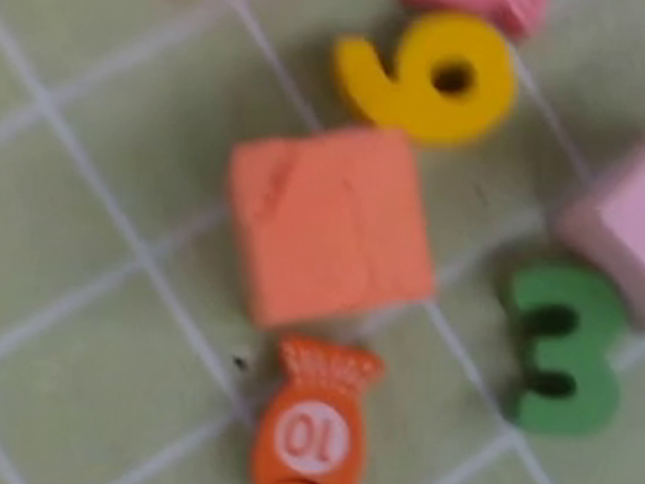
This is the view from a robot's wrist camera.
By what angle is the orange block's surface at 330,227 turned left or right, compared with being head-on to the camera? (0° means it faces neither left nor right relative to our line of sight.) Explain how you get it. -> Normal (right, down, forward): x=0.11, y=-0.16, z=-0.98
Result: Right by 7°.
